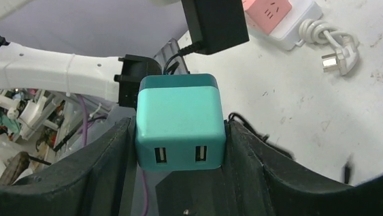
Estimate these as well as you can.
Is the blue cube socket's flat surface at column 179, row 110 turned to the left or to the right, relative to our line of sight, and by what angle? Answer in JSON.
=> {"direction": "left", "degrees": 5}
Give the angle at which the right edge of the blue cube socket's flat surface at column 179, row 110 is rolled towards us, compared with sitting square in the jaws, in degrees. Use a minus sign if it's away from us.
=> 3
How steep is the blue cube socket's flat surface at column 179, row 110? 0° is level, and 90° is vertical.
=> 41 degrees.
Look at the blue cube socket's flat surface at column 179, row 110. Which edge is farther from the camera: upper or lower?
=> The upper edge.
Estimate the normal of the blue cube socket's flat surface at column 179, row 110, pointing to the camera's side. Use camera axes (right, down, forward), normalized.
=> (-0.03, -0.74, -0.68)
